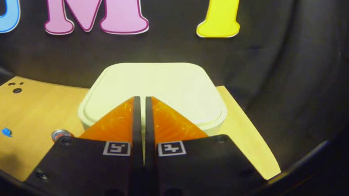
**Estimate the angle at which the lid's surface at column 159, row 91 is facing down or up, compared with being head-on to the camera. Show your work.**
Normal (right, down, forward): x=0.07, y=-0.77, z=-0.63
Result: 53 degrees up

